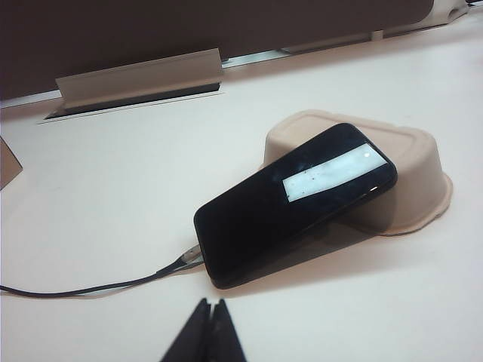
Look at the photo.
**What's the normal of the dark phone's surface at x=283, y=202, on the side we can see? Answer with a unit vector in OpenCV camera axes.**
x=-0.44, y=-0.55, z=-0.71

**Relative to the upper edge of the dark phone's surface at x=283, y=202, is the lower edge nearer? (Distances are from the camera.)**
Yes.

